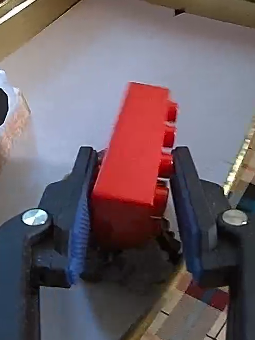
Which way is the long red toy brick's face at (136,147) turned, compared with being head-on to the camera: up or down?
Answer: Up.
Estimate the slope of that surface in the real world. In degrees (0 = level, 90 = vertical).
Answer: 10 deg.
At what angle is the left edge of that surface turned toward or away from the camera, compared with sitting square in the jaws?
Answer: 1 deg toward.
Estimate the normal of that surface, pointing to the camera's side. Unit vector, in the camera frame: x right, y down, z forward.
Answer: (0.02, -0.60, -0.80)
